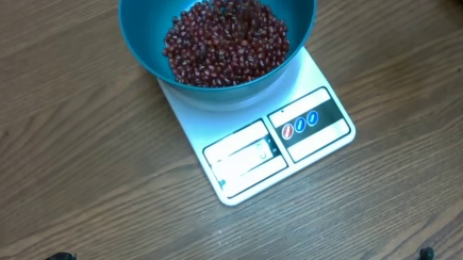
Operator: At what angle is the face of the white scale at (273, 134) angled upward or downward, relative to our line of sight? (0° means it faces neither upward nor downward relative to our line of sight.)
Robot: 13° up
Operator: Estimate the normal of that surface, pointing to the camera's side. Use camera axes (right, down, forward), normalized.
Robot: (-0.02, -0.23, -0.97)
